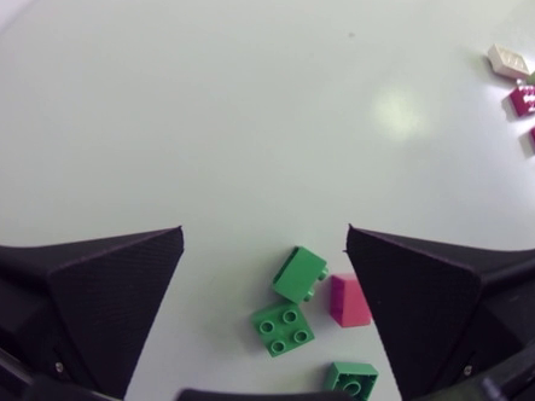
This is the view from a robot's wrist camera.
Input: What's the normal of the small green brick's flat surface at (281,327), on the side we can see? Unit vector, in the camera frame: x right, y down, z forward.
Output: (0.02, -0.15, -0.99)
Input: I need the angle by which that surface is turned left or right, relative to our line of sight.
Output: 4° right
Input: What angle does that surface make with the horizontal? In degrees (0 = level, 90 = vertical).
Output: 1°
